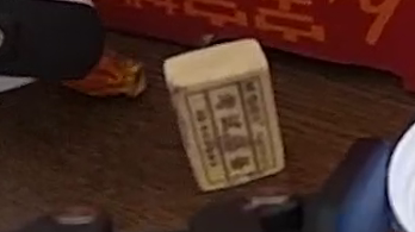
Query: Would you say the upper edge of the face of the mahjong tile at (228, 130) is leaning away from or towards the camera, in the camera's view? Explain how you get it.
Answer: Normal (right, down, forward): x=0.19, y=0.58, z=-0.80
Result: Towards
